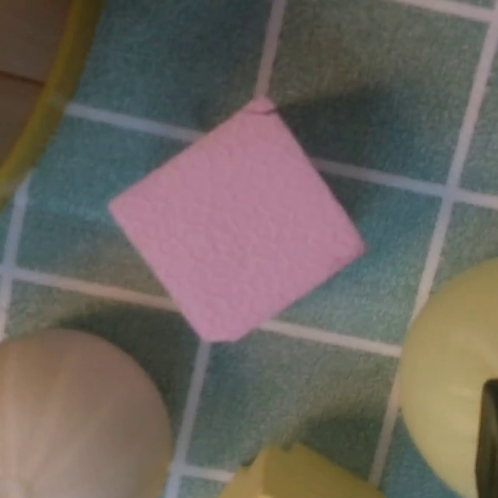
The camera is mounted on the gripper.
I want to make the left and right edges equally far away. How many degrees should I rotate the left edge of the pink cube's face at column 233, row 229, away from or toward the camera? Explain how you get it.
Normal (right, down, forward): [-0.05, 0.14, -0.99]
Result: Turn it 4° toward the camera

